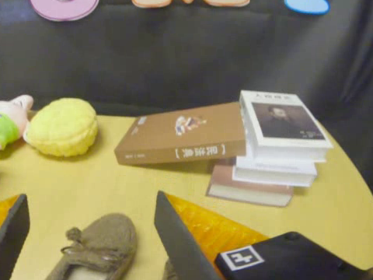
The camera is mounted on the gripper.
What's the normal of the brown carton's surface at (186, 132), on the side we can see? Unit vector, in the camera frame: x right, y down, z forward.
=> [-0.20, -0.82, -0.54]
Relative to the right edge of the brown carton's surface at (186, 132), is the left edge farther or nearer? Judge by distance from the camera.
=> Farther.
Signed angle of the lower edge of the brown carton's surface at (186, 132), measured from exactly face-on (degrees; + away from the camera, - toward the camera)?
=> -59
